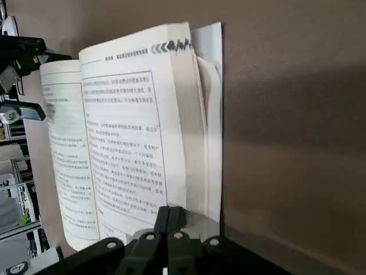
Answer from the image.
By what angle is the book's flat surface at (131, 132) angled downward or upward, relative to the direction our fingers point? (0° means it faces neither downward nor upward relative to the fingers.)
Down by 9°
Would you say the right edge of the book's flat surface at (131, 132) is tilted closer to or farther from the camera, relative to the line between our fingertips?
Closer
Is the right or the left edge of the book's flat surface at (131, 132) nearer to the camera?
Right
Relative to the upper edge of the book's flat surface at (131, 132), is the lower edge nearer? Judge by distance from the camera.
No
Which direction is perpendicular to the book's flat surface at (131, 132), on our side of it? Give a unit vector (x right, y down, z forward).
[-0.66, 0.21, -0.72]
